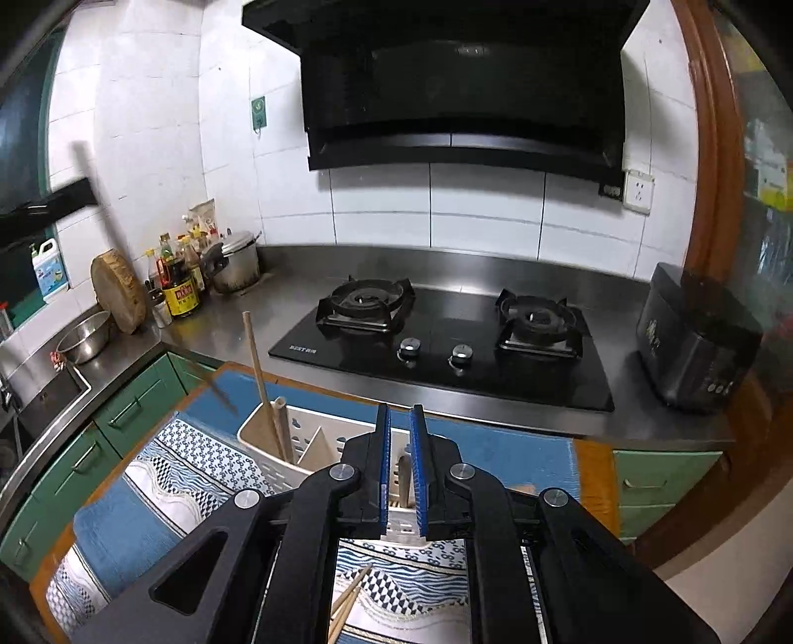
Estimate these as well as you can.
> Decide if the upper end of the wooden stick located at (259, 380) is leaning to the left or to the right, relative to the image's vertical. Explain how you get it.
Ends: upper (247, 310); lower (277, 449)
Result: To the left.
